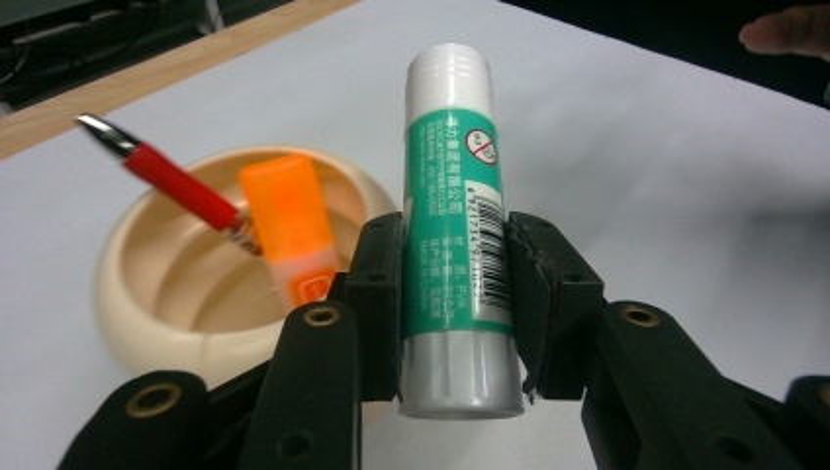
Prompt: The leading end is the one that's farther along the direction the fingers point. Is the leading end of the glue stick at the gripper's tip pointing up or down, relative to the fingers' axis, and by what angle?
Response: 45 degrees up

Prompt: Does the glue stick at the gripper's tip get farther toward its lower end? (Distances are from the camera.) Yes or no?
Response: no

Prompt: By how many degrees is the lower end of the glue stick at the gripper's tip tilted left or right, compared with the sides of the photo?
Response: 3 degrees right

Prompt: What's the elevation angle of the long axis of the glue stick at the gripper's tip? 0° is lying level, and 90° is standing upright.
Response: 12 degrees

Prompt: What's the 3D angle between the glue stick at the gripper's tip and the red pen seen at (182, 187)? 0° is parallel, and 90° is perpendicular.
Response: 78 degrees

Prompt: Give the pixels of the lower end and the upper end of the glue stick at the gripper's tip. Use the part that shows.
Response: (467, 417) and (446, 44)

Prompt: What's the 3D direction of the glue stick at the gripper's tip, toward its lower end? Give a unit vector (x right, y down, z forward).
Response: [0.00, 0.89, -0.46]

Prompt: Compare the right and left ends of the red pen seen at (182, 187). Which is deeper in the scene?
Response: right

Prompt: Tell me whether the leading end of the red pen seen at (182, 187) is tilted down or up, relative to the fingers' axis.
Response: down

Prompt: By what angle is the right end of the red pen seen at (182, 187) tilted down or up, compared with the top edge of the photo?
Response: 35 degrees down

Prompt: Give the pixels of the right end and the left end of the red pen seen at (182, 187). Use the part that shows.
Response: (265, 245) and (79, 116)

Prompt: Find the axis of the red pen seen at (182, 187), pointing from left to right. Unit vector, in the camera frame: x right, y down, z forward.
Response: [0.56, 0.55, 0.61]

